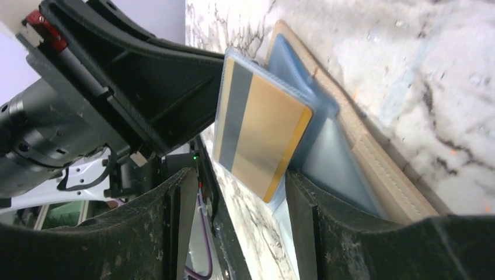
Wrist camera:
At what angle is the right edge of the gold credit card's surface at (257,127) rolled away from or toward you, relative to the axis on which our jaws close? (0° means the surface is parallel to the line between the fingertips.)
37° toward.

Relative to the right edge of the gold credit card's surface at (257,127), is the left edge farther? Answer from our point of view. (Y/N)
Y

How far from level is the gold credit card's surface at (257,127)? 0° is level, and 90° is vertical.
34°.

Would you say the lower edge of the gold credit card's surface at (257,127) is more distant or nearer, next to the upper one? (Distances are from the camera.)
More distant.

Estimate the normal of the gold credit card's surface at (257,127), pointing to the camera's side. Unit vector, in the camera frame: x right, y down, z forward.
[-0.60, 0.43, -0.68]

